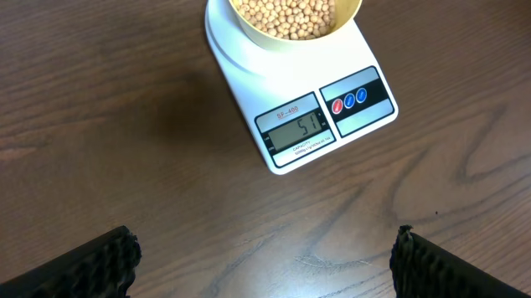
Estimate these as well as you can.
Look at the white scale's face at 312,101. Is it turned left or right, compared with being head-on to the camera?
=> Right.
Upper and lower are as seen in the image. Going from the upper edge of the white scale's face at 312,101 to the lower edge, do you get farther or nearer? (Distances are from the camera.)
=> Nearer.
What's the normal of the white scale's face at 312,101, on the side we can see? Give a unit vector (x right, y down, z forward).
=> (0.11, -0.08, -0.99)
